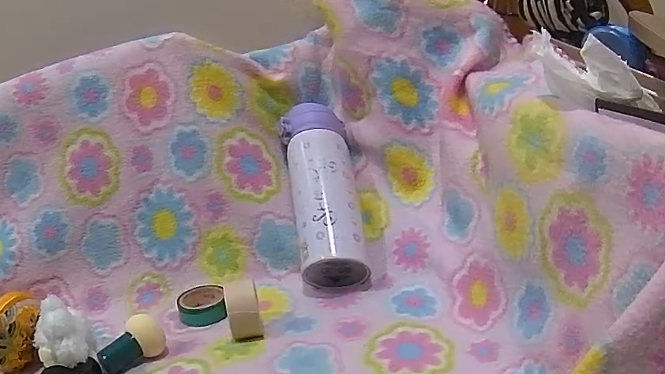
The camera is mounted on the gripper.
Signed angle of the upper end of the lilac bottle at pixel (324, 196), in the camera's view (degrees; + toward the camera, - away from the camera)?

-35

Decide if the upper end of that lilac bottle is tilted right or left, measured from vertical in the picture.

left

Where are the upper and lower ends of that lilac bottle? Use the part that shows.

(304, 103) and (338, 290)

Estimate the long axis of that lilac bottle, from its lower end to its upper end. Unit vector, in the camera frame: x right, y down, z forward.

[-0.13, -0.81, 0.58]

